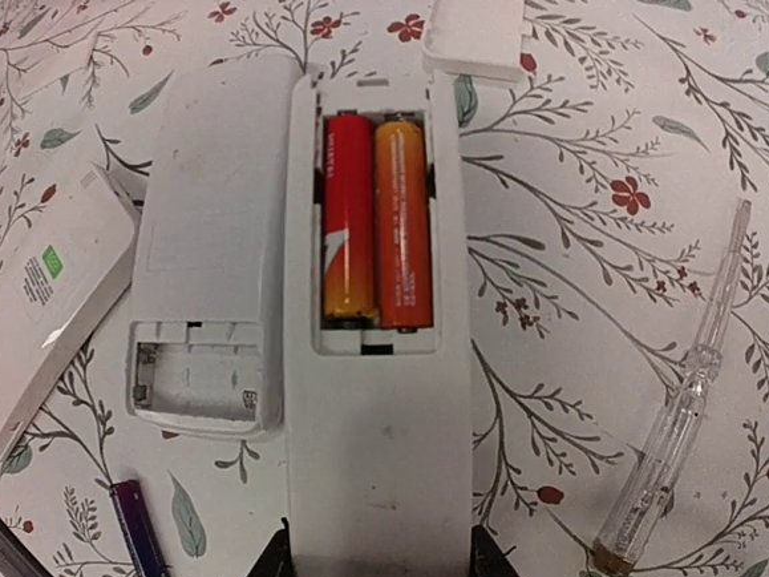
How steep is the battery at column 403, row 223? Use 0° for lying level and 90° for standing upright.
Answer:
3°
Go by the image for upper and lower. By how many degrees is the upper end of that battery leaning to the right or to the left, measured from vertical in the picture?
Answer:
Left by 2°
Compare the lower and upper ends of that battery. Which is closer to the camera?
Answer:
Lower
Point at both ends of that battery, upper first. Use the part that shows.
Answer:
column 399, row 114 and column 406, row 331
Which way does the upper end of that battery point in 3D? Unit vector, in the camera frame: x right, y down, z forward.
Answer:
[-0.02, -0.98, 0.17]
